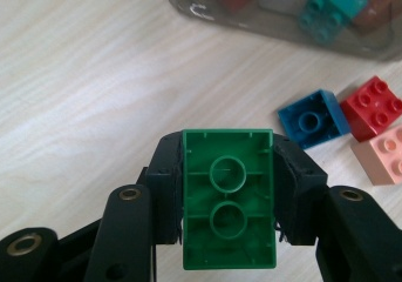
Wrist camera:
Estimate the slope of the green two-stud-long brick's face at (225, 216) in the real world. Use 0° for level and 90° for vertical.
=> 1°
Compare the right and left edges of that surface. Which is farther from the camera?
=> The right edge
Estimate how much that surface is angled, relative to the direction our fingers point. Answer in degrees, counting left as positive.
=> -5
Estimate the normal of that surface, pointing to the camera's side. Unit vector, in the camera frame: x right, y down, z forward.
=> (0.07, -0.19, -0.98)
